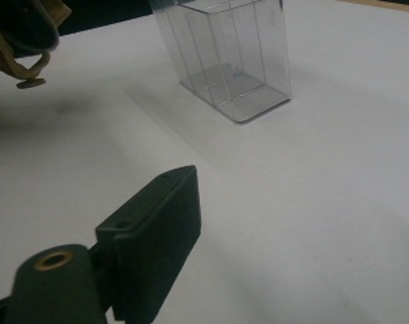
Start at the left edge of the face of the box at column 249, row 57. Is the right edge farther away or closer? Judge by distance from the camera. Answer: Farther away
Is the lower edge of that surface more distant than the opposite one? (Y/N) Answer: Y
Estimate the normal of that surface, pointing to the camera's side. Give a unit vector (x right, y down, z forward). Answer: x=0.42, y=0.55, z=-0.72
